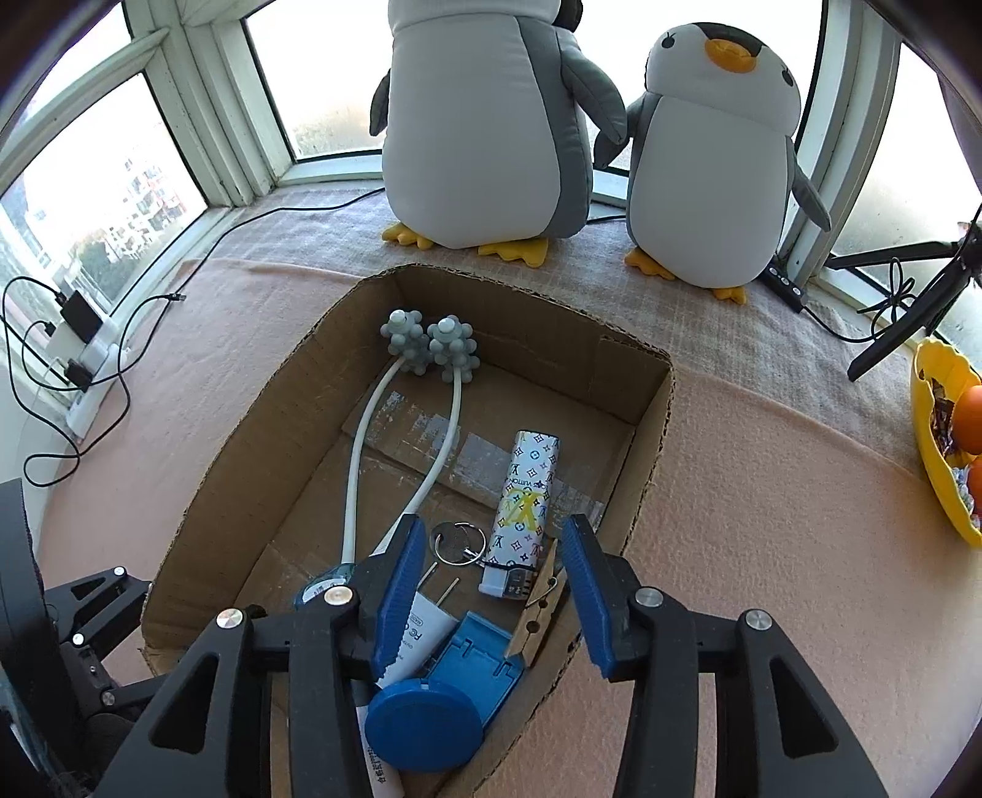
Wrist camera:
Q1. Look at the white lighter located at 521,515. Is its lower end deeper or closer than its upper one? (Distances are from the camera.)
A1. Closer.

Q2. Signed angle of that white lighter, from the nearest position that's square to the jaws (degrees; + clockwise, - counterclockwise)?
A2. 16

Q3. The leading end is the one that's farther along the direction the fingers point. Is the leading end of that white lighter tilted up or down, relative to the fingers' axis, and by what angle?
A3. Up by 53 degrees.

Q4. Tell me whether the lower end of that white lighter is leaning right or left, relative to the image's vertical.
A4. Left.

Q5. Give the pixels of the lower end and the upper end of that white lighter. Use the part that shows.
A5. 502,598 and 537,432

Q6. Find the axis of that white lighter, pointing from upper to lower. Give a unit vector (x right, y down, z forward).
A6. [-0.22, 0.87, -0.44]

